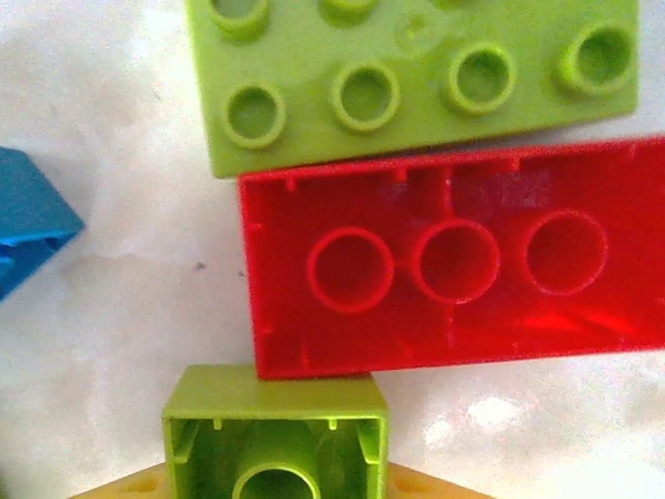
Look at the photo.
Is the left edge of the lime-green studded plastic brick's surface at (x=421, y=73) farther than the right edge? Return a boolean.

False

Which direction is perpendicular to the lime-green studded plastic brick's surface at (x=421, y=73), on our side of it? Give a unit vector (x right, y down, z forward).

[0.08, 0.13, -0.99]

